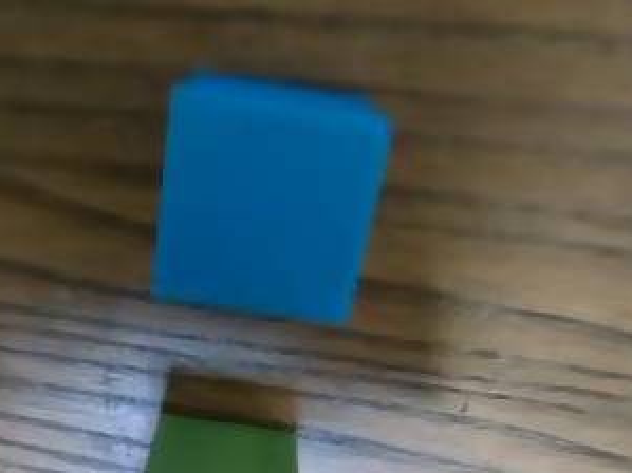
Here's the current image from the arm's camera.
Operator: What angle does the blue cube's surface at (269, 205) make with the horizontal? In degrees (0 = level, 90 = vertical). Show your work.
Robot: Normal (right, down, forward): [0.05, 0.22, -0.98]
Up: [0.08, 0.24, -0.97]
Result: 2 degrees
